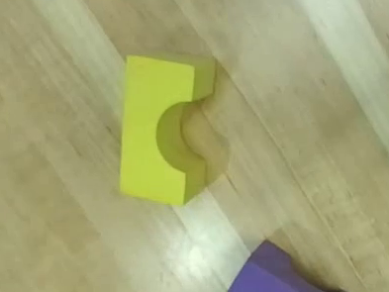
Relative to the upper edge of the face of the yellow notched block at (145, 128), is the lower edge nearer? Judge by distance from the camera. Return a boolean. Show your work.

Normal (right, down, forward): (-0.33, 0.18, -0.92)
Result: false

